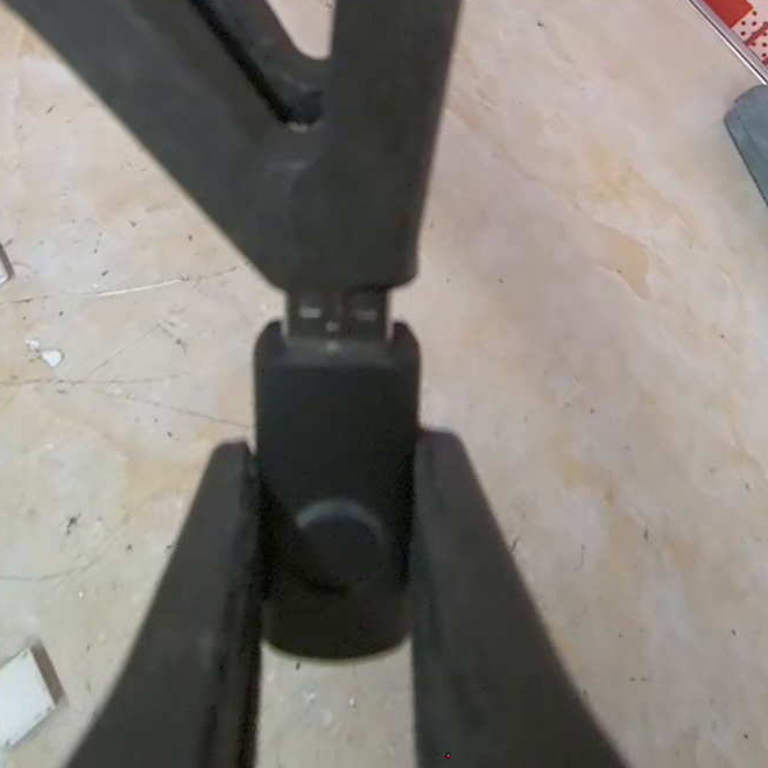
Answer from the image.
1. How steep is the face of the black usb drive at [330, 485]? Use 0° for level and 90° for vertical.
52°
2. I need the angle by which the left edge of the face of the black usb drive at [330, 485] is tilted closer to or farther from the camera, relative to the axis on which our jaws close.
closer to the camera by 1°
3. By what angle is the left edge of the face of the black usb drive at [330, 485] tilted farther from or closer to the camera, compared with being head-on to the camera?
0°
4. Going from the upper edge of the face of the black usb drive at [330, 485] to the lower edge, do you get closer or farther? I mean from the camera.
farther
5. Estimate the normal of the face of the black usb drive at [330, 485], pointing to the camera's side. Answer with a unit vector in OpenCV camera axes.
x=0.07, y=0.55, z=-0.84
